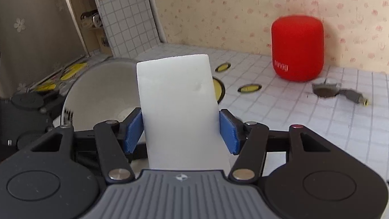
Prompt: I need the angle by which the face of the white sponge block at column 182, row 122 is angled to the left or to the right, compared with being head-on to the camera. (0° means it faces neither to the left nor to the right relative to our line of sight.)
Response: 0°

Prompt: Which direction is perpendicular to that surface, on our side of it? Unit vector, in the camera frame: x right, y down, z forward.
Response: [0.06, -0.04, -1.00]

